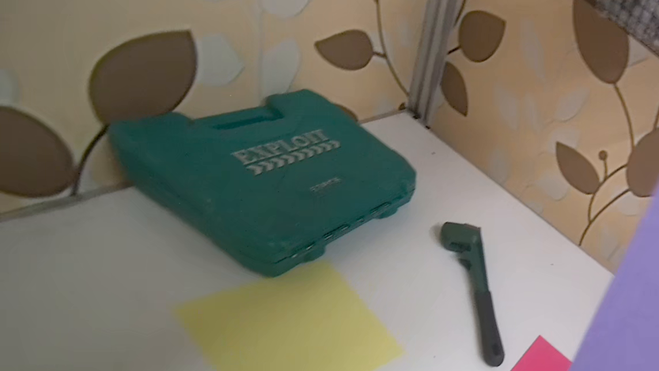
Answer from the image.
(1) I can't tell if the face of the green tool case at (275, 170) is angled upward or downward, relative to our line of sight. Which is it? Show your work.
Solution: Normal (right, down, forward): [0.11, -0.78, -0.61]
Result: up
